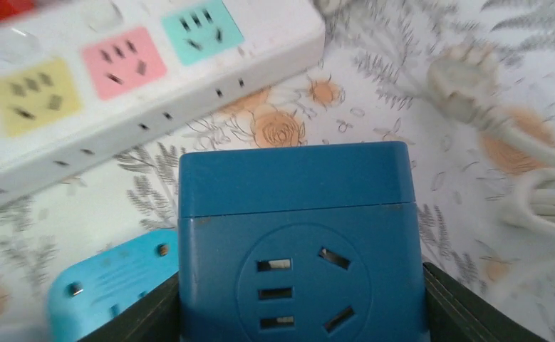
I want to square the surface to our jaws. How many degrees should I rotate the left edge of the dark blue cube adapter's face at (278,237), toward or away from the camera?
turn it away from the camera by 6 degrees
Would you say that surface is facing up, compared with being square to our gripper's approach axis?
yep
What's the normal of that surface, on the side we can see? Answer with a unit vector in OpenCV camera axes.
x=-0.02, y=-0.13, z=-0.99
